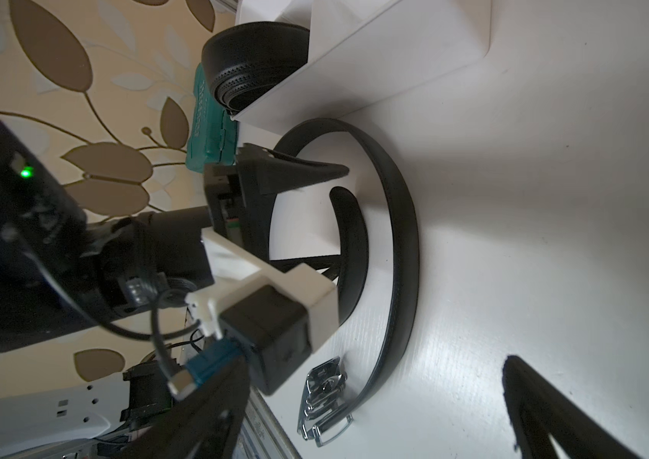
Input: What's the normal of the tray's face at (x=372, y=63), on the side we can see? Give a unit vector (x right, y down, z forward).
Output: (-0.05, 1.00, -0.03)
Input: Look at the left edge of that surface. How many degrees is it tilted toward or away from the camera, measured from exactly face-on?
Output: Away by 4°.
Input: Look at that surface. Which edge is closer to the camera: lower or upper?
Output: Upper.
